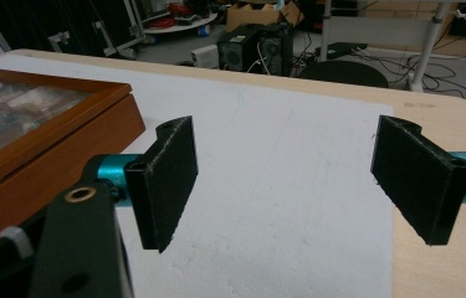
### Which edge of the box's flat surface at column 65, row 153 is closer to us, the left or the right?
left

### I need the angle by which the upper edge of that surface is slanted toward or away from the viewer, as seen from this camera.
toward by 12°

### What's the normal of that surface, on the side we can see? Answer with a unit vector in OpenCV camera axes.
(0.91, 0.15, -0.38)

